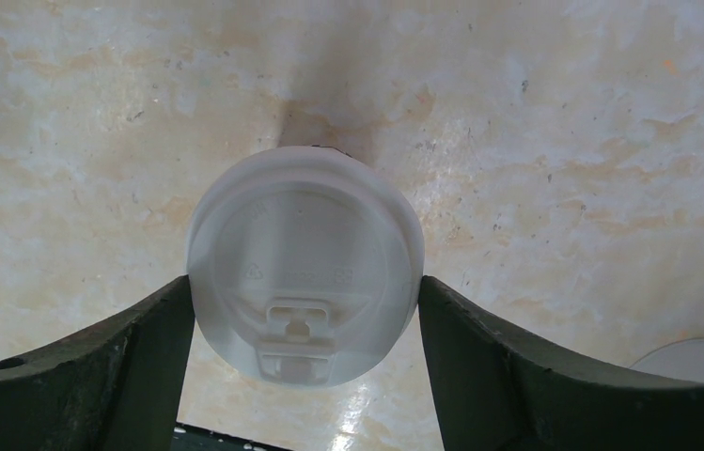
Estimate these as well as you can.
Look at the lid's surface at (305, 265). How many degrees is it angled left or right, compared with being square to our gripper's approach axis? Left by 2 degrees.
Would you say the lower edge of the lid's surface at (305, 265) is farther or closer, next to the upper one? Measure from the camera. Farther.
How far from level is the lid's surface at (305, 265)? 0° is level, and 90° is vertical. 5 degrees.
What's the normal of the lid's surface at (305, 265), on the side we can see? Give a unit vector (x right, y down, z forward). [0.05, 0.25, -0.97]
